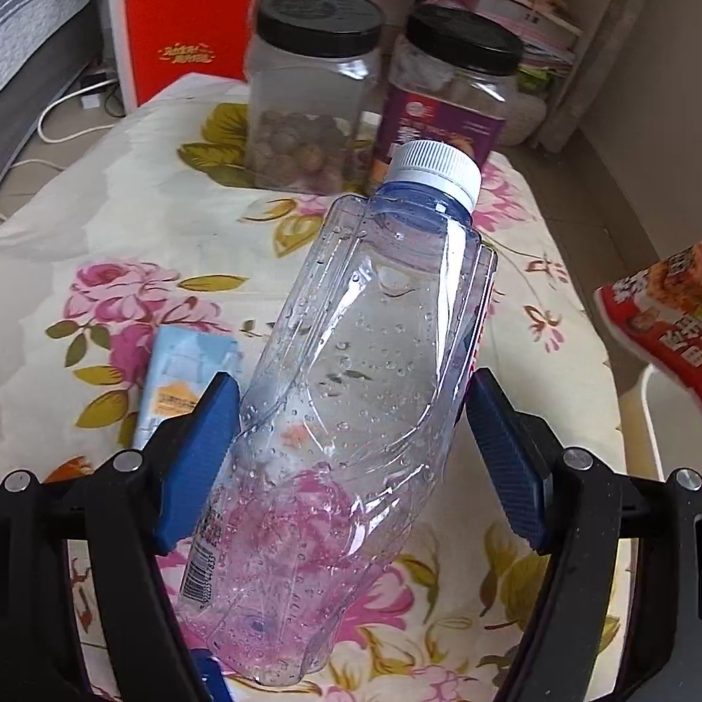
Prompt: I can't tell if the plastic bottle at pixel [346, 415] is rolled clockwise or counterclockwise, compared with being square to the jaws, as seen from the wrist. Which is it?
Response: clockwise

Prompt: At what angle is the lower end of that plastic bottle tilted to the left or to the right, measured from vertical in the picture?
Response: 24 degrees to the left

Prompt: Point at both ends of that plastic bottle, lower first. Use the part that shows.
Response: [224, 667] and [455, 147]

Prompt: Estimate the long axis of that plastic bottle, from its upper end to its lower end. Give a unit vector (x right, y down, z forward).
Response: [-0.40, 0.92, -0.08]

